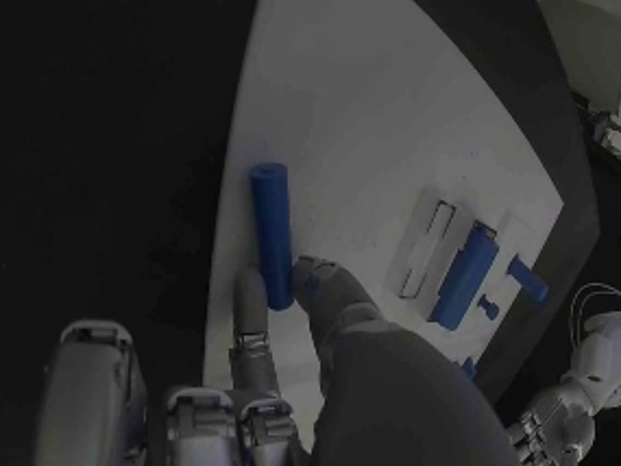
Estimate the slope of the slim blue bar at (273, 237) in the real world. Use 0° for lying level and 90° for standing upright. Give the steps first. Ends: upper (266, 163); lower (281, 310)
Axis, lower to upper (right, down, forward): (-0.01, -0.81, -0.59)
Up: (0.46, 0.42, -0.78)
Result: 7°
